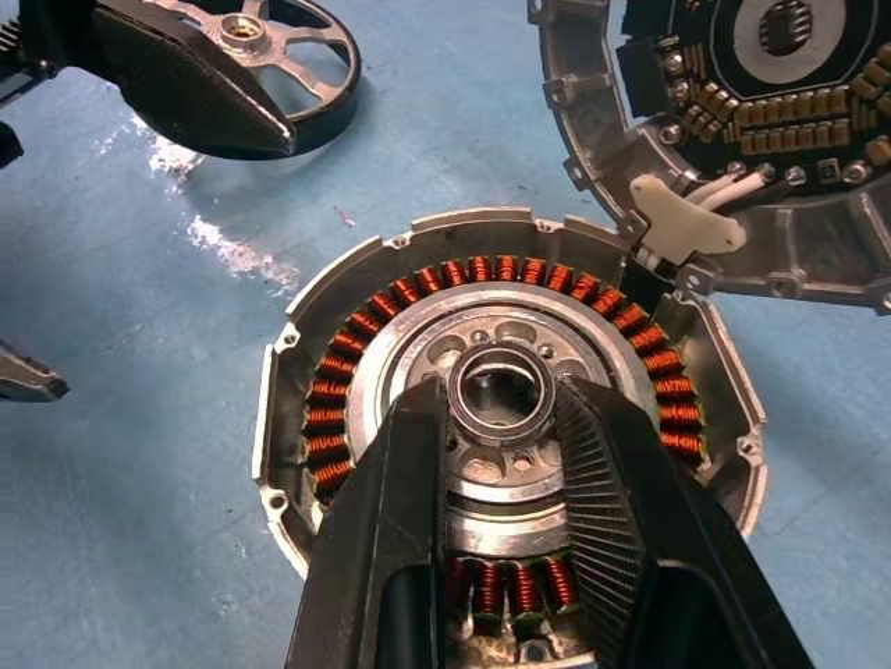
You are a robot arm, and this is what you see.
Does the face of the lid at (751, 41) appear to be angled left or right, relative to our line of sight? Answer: left
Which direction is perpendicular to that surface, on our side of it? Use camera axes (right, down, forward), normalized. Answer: [-0.75, 0.36, -0.55]
